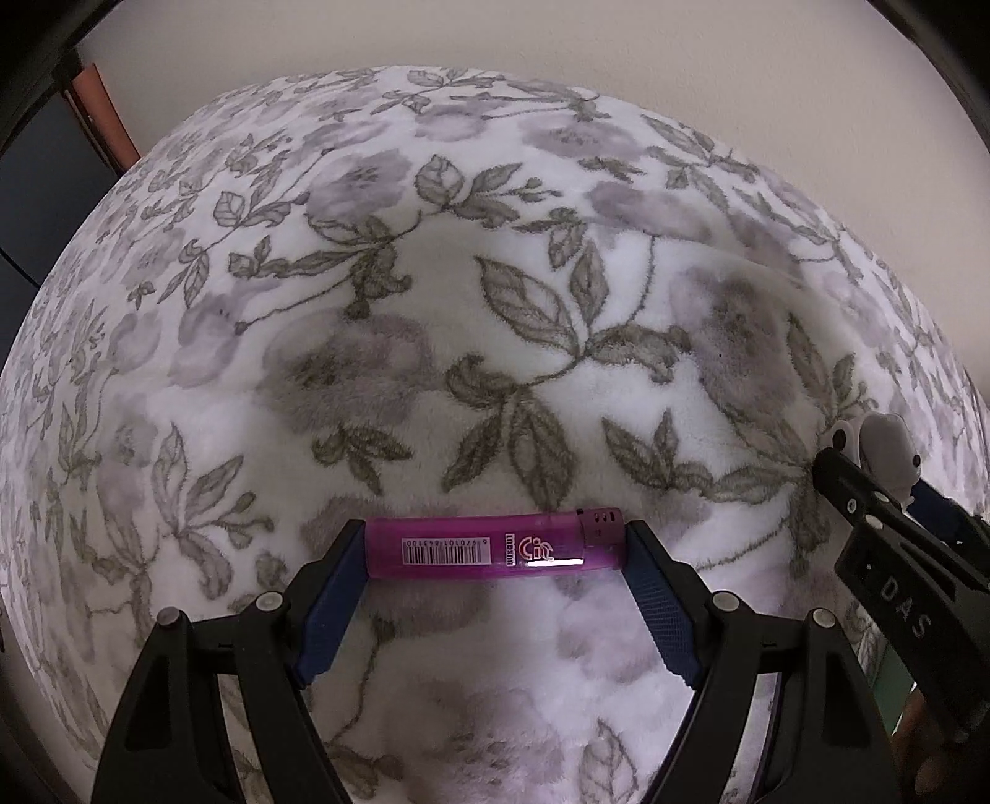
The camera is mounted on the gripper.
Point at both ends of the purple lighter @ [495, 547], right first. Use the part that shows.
[625, 537] and [365, 548]

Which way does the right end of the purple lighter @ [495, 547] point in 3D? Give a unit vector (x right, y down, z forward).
[1.00, -0.04, 0.03]

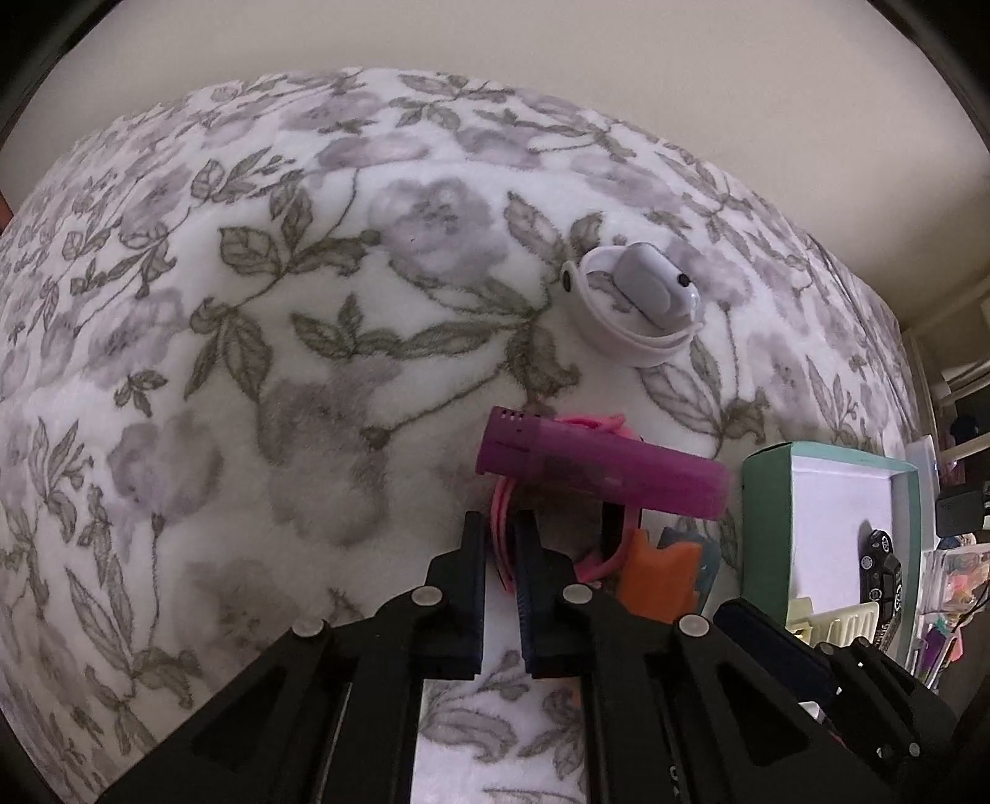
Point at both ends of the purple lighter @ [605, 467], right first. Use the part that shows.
[727, 495] and [482, 438]

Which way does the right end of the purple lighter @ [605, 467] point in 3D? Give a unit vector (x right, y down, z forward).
[0.97, 0.23, -0.04]

